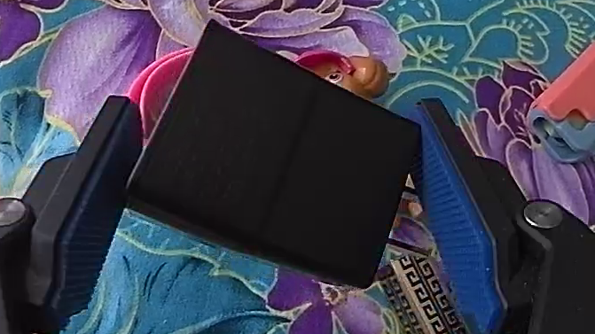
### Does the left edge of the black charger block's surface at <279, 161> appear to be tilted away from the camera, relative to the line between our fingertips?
no

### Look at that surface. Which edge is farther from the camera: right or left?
the right edge

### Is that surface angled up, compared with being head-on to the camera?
yes

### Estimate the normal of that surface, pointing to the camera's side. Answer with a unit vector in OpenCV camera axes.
[0.27, -0.15, -0.95]

